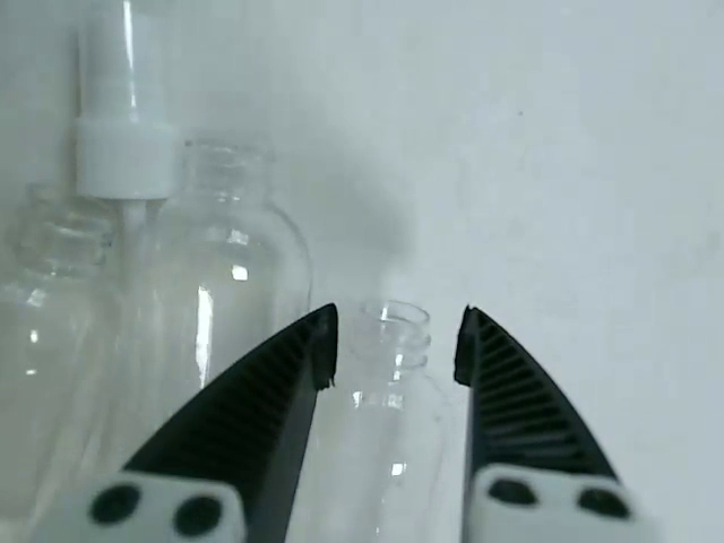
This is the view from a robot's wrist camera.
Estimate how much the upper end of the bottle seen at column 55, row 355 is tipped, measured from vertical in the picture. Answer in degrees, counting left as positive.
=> -3
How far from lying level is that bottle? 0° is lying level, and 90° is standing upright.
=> 1 deg
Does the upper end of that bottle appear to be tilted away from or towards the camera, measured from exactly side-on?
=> towards
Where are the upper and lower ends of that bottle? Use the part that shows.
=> column 65, row 188 and column 48, row 535
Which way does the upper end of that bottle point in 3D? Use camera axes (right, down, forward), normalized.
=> (0.18, -0.96, -0.21)
